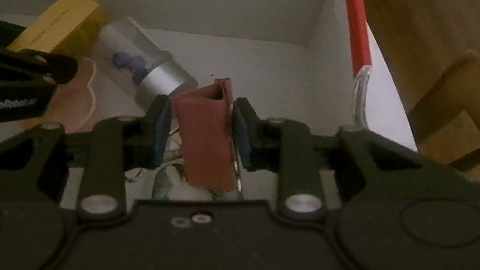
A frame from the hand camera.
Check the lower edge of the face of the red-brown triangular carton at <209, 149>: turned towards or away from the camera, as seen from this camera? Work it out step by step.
Normal (right, down, forward): [-0.14, 0.50, -0.85]
Result: Away
